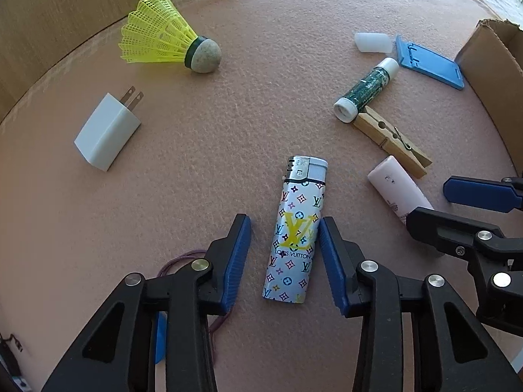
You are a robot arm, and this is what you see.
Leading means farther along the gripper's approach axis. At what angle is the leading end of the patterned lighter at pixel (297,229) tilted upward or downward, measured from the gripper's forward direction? 58° up.
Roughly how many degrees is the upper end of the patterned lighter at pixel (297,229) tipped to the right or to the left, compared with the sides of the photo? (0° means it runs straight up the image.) 10° right.
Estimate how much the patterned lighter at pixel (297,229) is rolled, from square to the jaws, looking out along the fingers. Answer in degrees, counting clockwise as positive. 12
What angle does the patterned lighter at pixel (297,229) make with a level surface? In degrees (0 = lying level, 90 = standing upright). 3°.
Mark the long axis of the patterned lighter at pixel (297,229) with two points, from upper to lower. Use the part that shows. (309,156) and (283,302)
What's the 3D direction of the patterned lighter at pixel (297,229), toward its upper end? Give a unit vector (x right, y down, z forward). (0.20, -0.97, 0.12)
